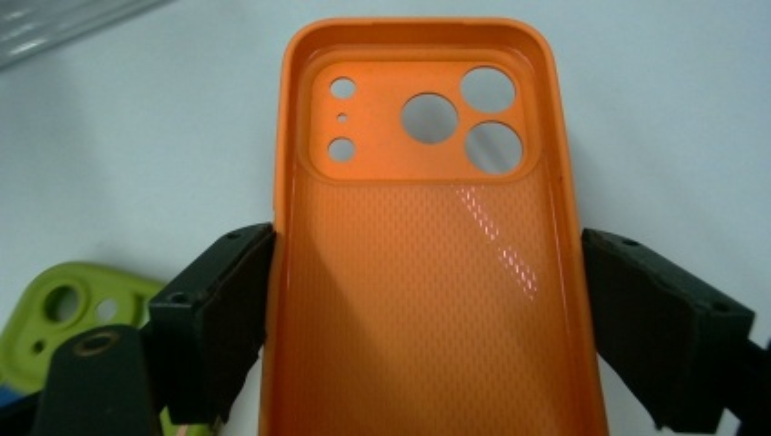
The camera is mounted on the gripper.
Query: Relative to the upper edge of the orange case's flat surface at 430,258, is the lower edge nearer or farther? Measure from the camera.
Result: Nearer.
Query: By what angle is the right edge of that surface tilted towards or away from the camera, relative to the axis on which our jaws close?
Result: 0 deg.
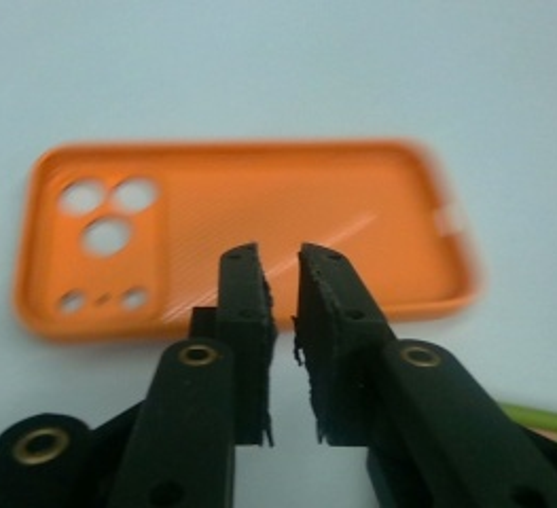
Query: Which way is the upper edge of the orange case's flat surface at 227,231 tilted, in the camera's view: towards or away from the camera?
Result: Away from the camera.
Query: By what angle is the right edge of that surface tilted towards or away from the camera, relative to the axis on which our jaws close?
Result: Away from the camera by 1 deg.
